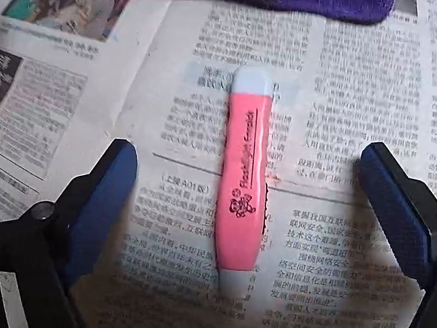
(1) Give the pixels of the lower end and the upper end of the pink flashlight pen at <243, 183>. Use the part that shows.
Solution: <233, 298> and <253, 66>
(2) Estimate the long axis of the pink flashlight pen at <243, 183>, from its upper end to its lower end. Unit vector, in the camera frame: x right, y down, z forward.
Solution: (-0.11, 0.98, -0.18)
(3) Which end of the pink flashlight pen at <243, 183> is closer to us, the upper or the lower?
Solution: the lower end
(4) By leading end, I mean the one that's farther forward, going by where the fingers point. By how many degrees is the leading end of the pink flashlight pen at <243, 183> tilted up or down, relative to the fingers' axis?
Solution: up by 46 deg
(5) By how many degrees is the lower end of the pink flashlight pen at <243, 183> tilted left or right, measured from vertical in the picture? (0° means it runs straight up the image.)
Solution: left by 5 deg
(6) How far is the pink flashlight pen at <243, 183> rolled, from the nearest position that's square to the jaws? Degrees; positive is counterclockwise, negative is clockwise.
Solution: -6
